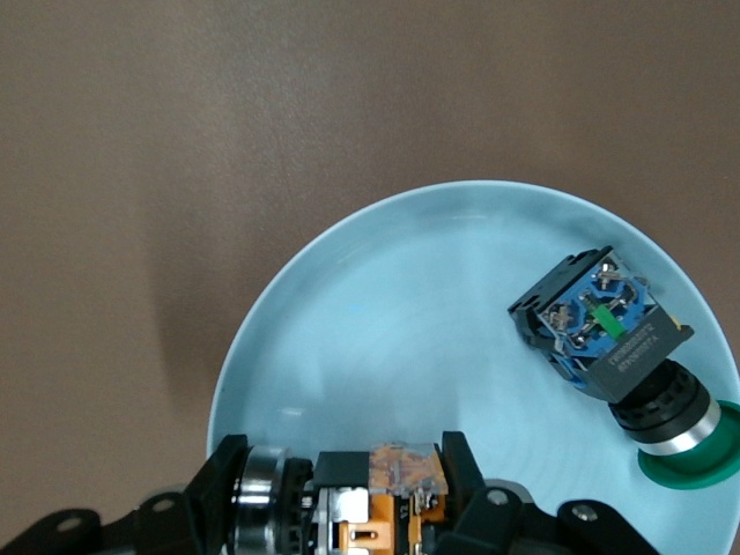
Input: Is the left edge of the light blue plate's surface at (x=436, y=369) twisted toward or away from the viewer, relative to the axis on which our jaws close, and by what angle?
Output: 2° toward the viewer.
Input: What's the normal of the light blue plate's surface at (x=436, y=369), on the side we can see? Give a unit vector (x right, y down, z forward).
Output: x=0.02, y=0.01, z=-1.00
